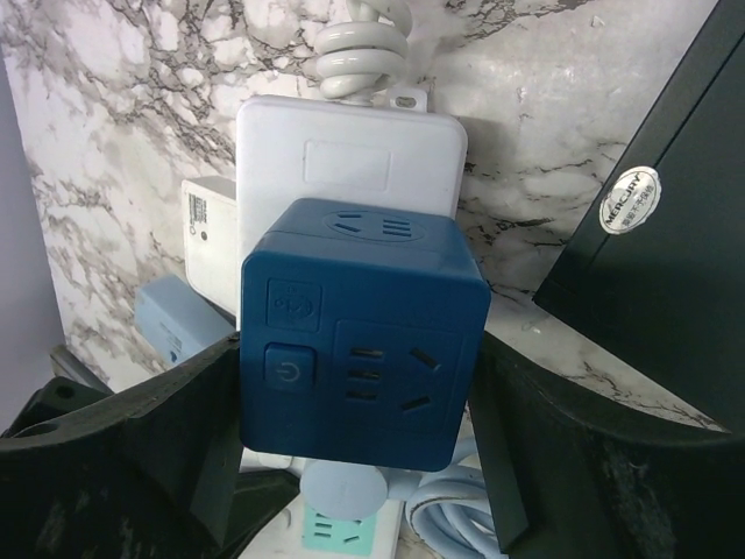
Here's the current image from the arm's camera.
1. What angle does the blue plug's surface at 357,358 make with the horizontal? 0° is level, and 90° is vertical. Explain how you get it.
Normal (right, down, forward): (-0.03, 0.31, -0.95)
Up: (-0.61, 0.27, -0.74)
Result: 36°
